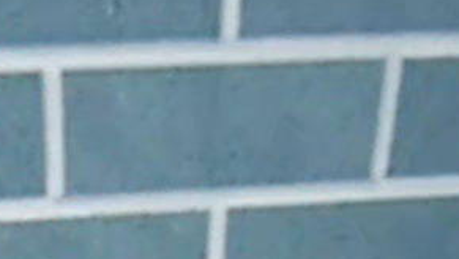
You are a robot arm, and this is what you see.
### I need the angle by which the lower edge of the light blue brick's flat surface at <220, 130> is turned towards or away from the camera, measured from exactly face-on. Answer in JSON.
{"direction": "away", "degrees": 6}

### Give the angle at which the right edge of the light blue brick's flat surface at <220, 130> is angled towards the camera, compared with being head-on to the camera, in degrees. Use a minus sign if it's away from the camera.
-13

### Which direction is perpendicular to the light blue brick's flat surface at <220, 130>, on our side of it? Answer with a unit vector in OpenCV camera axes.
(0.22, 0.10, -0.97)

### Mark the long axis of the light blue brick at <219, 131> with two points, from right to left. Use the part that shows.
<378, 119> and <65, 142>

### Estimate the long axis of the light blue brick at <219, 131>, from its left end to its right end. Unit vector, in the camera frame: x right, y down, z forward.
(0.97, -0.02, 0.22)

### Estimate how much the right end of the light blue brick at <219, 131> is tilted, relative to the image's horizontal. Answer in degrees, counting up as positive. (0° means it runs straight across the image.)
4

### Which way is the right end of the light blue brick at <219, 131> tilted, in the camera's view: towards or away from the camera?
away

